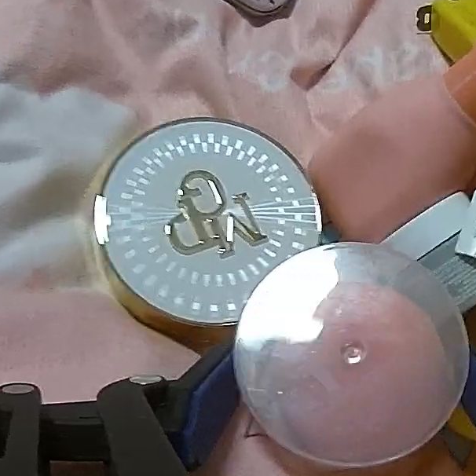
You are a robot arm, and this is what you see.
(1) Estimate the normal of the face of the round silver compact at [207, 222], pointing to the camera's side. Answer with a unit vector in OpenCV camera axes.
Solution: x=0.12, y=-0.45, z=-0.89
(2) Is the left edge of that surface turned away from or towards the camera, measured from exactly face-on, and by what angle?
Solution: 5 deg towards the camera
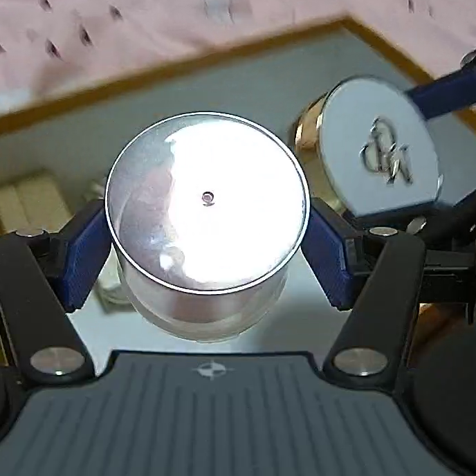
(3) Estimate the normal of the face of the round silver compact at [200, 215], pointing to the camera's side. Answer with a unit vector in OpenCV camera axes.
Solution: x=0.08, y=-0.29, z=-0.95
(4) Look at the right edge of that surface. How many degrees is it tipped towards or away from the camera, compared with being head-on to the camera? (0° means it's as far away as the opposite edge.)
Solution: 1 deg away from the camera
